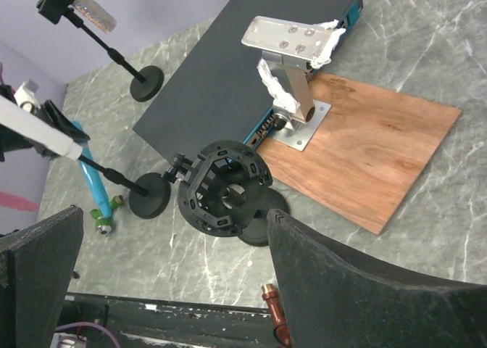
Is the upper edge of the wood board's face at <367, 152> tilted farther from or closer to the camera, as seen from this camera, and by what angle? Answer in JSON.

{"direction": "farther", "degrees": 23}

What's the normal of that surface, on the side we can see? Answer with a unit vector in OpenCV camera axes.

[-0.38, -0.33, -0.86]

